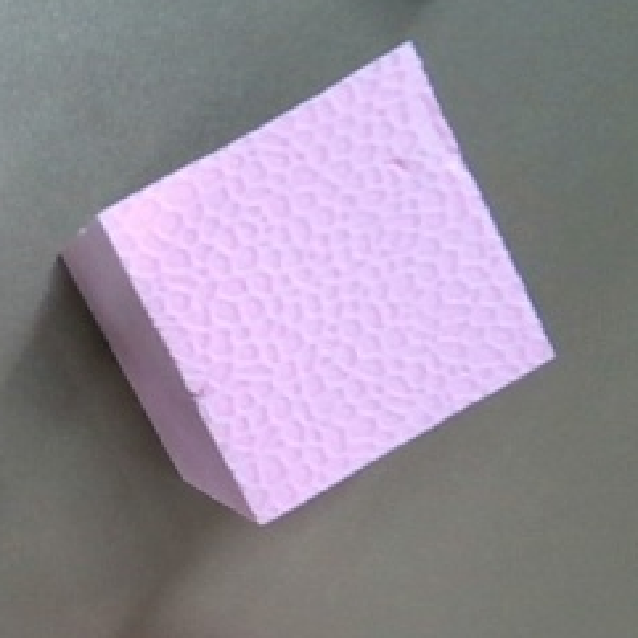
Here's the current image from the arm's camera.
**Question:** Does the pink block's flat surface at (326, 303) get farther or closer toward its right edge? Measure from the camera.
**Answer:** Farther

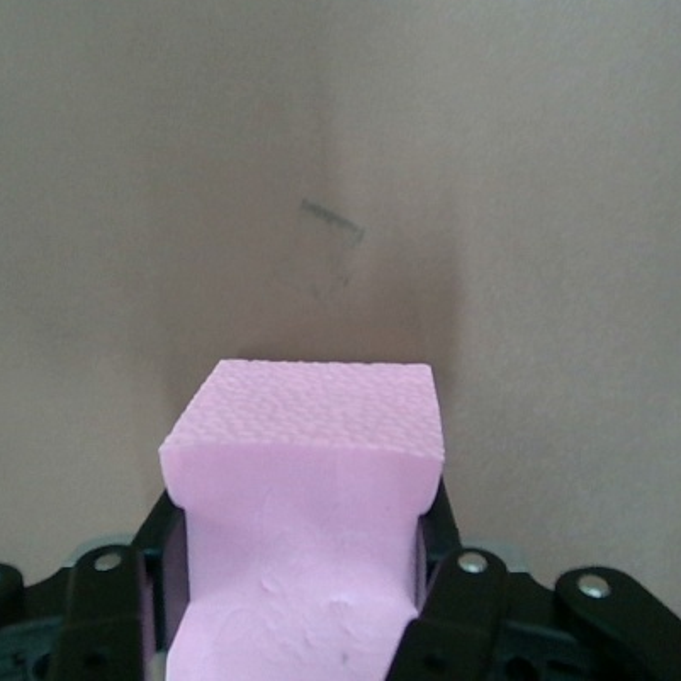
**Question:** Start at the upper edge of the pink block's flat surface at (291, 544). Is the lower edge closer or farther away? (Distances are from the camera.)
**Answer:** Farther away

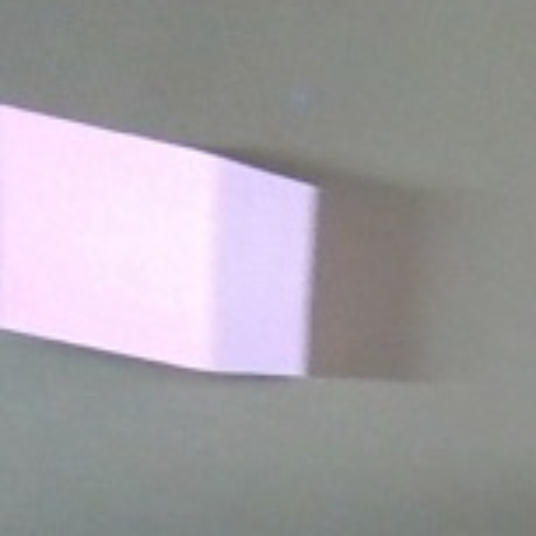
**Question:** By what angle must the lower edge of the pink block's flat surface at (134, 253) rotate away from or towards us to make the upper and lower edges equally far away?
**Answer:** 0 degrees

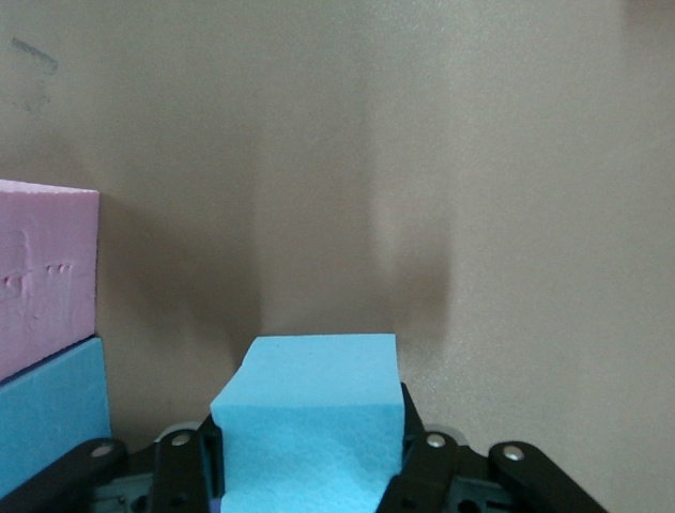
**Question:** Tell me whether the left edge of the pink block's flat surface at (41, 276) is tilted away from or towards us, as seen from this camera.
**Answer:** Towards

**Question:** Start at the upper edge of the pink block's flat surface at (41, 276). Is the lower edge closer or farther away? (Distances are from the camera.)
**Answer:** Farther away

